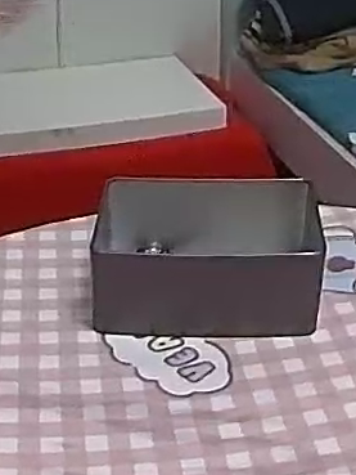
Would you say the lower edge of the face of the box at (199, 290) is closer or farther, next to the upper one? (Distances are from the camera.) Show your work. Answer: Normal (right, down, forward): [-0.04, 0.56, -0.83]
Result: Farther.
